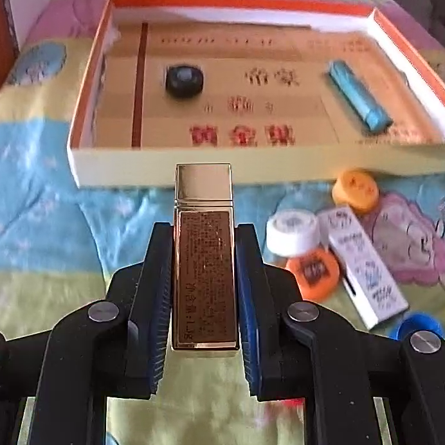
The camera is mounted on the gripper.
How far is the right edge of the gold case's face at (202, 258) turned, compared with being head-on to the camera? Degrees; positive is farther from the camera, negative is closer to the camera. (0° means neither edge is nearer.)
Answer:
1
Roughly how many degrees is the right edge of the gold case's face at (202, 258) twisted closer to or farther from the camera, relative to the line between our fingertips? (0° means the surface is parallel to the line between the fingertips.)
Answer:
1° farther
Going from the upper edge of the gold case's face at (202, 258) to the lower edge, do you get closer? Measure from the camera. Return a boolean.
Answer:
True
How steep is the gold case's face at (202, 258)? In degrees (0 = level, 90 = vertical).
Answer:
16°
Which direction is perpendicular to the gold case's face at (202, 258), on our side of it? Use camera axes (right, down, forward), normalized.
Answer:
x=0.07, y=-0.33, z=-0.94
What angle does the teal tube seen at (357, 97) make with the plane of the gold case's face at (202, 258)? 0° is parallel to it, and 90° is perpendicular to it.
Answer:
11°
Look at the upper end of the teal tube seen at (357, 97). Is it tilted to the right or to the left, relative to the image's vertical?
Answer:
Left
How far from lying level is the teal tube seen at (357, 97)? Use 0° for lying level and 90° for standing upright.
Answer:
4°
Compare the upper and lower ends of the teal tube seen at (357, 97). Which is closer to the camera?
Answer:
Lower
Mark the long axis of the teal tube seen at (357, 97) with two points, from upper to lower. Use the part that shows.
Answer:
(330, 62) and (383, 132)
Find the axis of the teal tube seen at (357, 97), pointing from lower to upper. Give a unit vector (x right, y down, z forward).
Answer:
x=-0.29, y=-0.83, z=0.47
